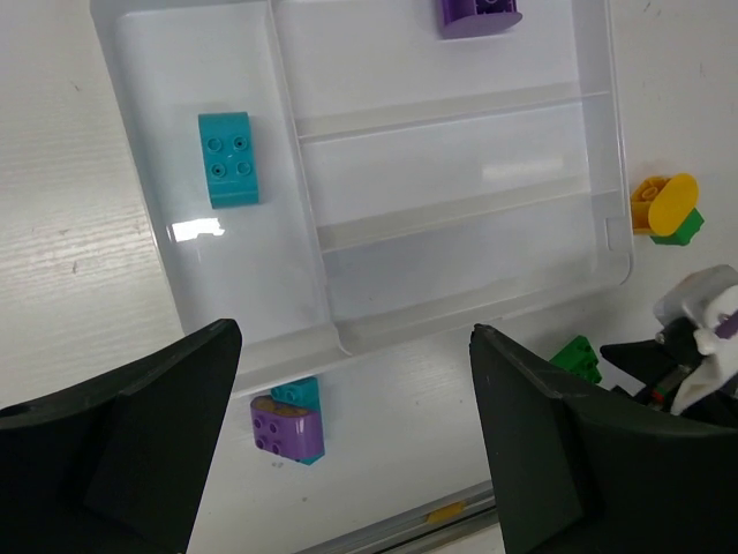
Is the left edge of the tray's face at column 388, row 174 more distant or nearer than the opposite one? Nearer.
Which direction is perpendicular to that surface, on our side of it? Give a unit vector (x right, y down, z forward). [0.26, 0.12, -0.96]
